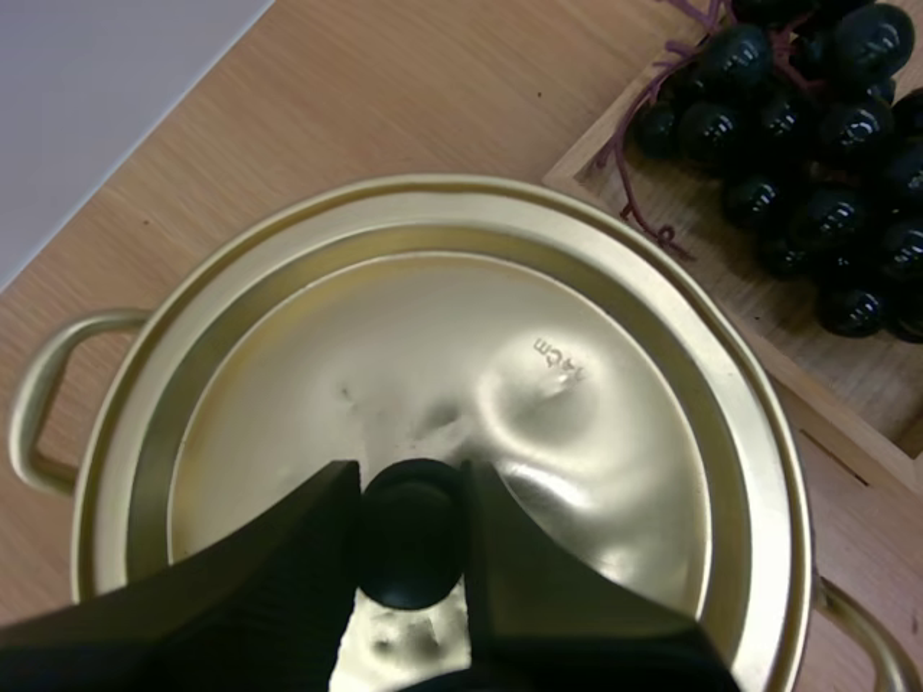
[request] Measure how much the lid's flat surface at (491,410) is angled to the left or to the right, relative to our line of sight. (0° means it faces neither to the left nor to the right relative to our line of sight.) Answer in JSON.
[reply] {"direction": "left", "degrees": 3}
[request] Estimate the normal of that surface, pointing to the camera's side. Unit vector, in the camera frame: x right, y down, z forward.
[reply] x=-0.11, y=-0.07, z=-0.99
